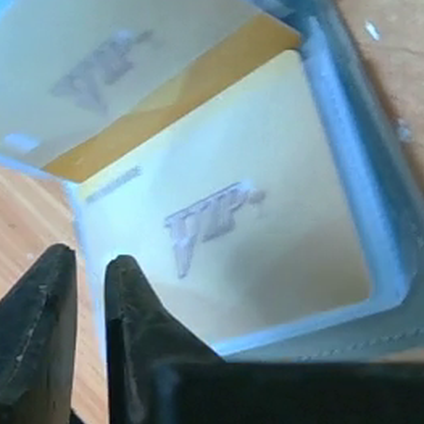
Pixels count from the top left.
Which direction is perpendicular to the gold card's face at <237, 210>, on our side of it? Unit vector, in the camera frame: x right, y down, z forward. [-0.64, 0.10, -0.76]
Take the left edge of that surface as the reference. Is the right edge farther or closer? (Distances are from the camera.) closer
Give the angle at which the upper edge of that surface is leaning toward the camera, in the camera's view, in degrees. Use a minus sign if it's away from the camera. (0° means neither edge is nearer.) 8
